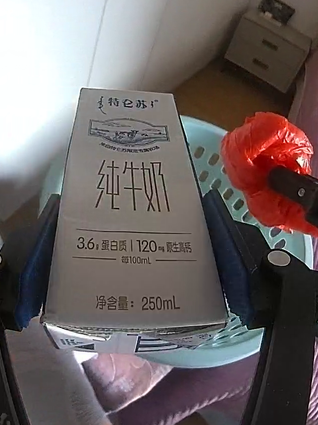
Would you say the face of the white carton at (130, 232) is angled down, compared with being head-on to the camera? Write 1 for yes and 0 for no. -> 0
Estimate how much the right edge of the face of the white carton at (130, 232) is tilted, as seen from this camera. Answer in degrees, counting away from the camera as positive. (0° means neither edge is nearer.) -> 5
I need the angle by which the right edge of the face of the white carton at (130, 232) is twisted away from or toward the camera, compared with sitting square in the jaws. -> Away from the camera by 4°.
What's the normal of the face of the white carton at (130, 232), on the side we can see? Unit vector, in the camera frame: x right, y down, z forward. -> [0.14, -0.59, -0.80]
